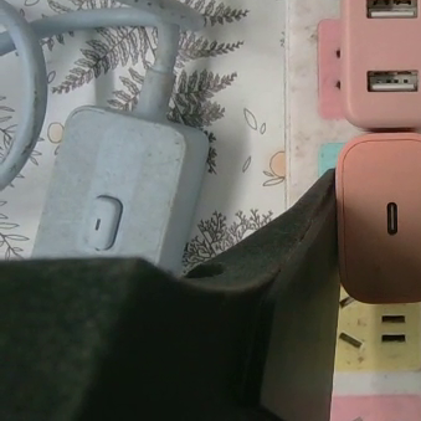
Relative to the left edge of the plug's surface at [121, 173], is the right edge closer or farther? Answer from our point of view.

closer

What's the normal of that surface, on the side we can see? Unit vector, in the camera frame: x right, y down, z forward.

(-0.33, 0.17, -0.93)

